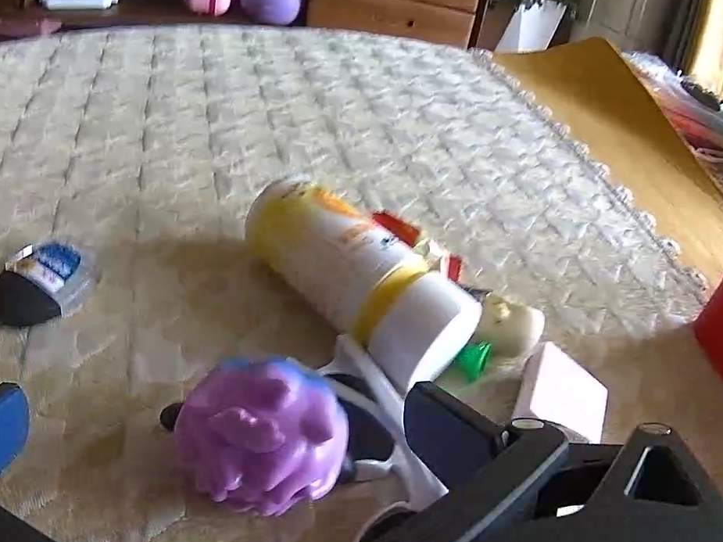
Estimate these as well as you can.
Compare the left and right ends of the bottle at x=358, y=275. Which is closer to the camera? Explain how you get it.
Ends: left x=262, y=191; right x=452, y=361
Axis, right to left (right, down, forward): (-0.68, -0.59, 0.43)
Result: The right end

